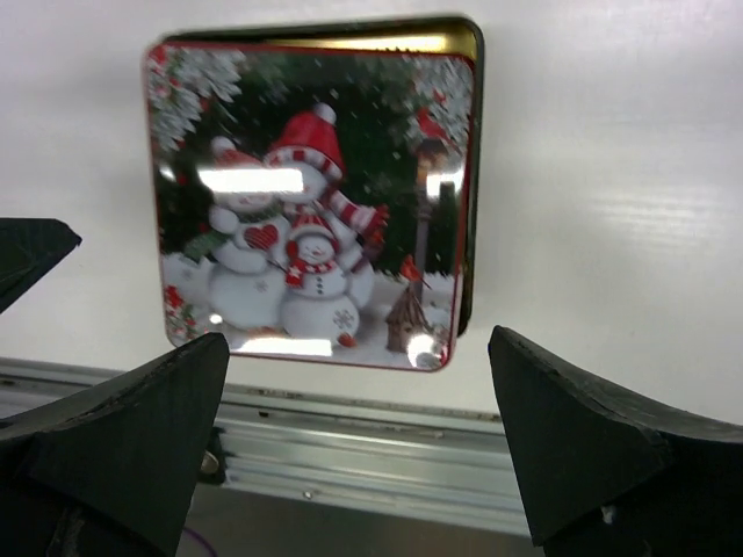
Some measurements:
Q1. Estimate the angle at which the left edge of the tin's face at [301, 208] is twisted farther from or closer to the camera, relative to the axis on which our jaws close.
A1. 6 degrees farther from the camera.

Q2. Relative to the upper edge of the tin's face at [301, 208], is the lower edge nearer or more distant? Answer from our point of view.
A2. More distant.

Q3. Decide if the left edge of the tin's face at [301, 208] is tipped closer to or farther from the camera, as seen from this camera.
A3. Farther from the camera.

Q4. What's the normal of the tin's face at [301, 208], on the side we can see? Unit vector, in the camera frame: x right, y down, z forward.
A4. [-0.11, 0.30, -0.95]

